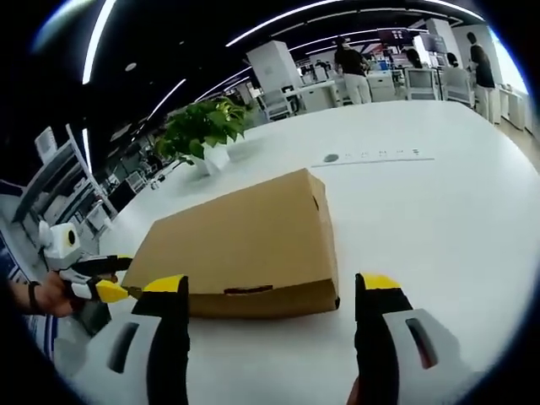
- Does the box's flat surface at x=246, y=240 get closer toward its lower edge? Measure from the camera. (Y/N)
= Y
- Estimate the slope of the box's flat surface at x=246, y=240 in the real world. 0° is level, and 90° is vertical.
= 1 degree
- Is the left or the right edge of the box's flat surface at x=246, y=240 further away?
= left
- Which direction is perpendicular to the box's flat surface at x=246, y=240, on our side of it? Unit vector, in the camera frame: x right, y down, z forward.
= (-0.38, -0.73, -0.56)
